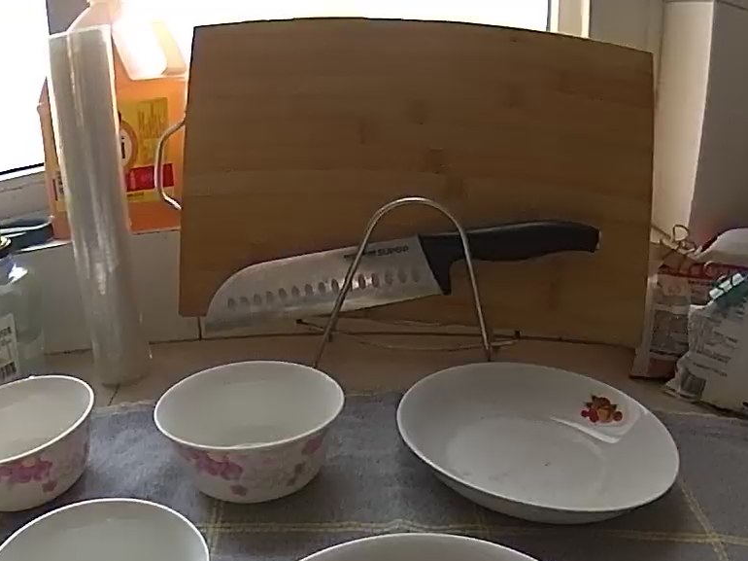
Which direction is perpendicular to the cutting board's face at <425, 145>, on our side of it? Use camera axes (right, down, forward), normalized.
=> [-0.06, -0.06, -1.00]
